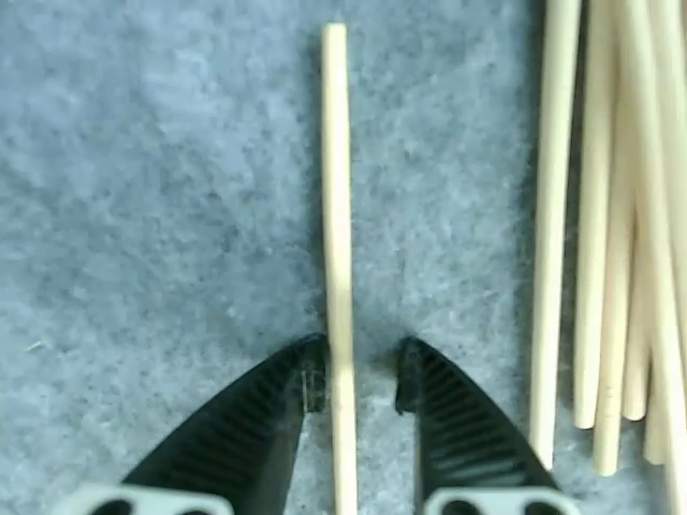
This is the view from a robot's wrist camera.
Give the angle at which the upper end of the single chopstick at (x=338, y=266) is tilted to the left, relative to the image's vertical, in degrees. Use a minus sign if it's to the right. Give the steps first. Ends: upper (x=331, y=23); lower (x=346, y=514)
Result: 2
